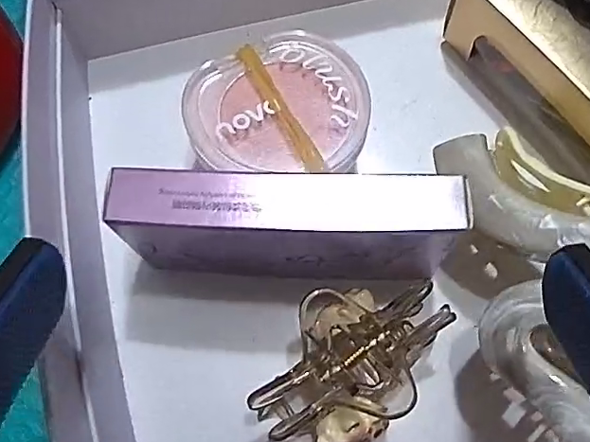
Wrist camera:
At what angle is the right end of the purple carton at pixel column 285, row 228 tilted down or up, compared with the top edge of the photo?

3° down

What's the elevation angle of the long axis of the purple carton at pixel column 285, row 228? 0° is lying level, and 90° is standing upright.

3°

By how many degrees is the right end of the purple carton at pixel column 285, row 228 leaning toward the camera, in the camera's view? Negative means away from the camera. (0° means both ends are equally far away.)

-1

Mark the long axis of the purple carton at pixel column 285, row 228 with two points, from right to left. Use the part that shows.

column 470, row 234 and column 101, row 213

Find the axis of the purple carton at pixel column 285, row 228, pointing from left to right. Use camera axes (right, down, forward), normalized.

(1.00, 0.06, 0.02)

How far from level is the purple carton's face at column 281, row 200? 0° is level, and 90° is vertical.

7°

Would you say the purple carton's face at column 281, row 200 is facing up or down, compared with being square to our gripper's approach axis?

Up

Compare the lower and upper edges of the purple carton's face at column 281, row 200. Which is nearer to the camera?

Lower

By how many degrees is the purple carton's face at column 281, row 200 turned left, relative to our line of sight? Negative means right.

2

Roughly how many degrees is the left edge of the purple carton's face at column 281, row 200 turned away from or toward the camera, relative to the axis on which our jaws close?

1° away

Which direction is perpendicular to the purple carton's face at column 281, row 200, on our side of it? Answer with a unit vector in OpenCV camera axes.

(-0.01, -0.20, -0.98)

